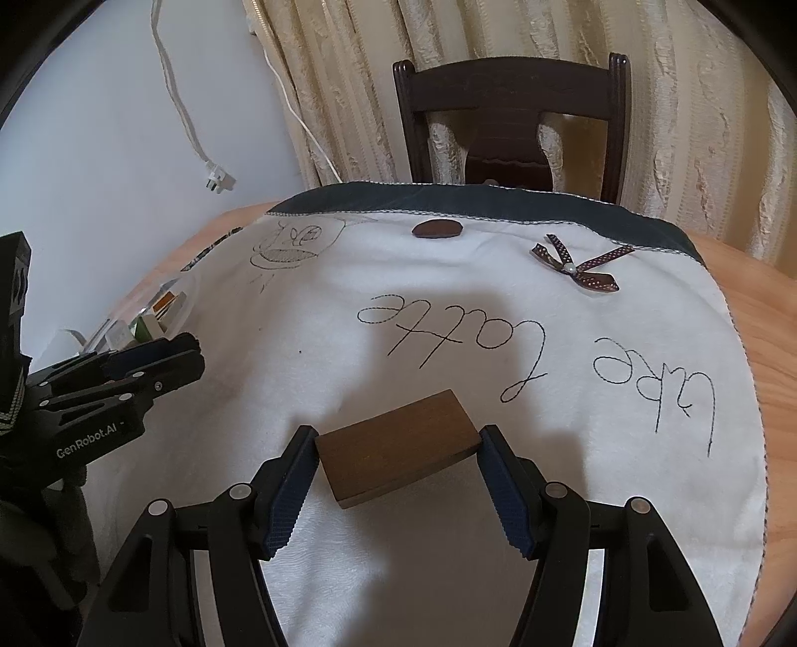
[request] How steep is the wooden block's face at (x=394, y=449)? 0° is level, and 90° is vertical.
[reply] 10°
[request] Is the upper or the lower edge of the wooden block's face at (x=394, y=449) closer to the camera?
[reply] lower
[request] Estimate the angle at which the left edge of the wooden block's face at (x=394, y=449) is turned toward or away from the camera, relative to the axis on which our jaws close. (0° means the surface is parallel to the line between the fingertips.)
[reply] away by 1°
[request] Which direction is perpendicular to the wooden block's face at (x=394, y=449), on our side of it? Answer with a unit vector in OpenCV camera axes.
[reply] (-0.03, -0.72, -0.70)
